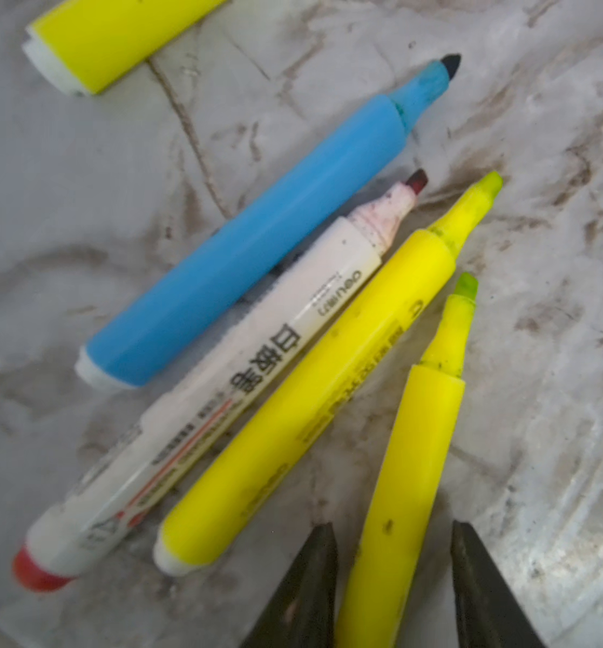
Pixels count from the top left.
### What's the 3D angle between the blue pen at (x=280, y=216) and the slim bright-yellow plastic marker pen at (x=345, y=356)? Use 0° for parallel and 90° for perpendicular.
6 deg

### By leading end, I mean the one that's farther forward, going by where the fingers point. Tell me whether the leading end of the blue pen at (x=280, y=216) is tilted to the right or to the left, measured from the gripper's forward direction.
To the right

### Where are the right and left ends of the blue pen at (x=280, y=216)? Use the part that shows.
(x=460, y=56) and (x=91, y=385)

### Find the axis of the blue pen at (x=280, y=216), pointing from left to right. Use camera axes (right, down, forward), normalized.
[0.74, -0.67, -0.06]

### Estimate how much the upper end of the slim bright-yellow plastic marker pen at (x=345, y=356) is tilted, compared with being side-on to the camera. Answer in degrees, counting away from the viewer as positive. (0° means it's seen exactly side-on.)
-1

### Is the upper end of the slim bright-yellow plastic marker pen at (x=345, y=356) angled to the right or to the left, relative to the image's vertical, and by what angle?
40 deg to the right

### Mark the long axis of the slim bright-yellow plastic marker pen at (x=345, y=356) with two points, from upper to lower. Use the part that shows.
(x=498, y=174) and (x=164, y=572)

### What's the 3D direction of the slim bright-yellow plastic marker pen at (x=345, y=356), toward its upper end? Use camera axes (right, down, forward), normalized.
[0.67, -0.74, -0.03]

